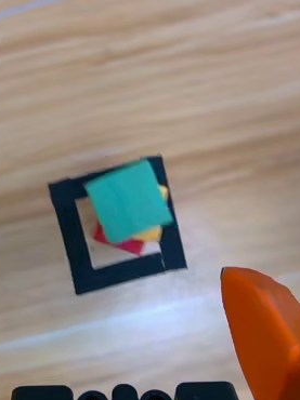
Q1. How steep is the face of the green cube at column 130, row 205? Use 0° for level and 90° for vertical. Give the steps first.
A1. Normal (right, down, forward): (-0.14, -0.08, -0.99)
Up: (0.11, -0.06, -0.99)
Result: 15°

